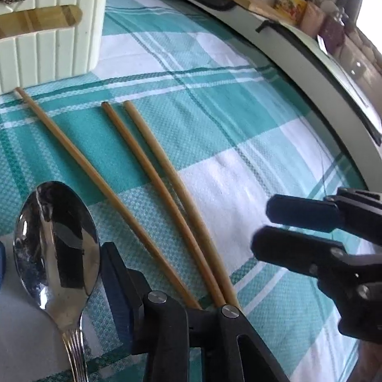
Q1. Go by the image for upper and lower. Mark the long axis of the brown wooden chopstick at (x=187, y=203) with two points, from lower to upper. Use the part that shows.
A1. (x=234, y=310) and (x=125, y=101)

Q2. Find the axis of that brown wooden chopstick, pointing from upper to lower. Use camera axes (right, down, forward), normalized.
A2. [0.49, 0.83, -0.25]

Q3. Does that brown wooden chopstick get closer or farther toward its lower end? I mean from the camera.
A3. closer

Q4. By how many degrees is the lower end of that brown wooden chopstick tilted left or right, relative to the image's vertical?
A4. 27 degrees right

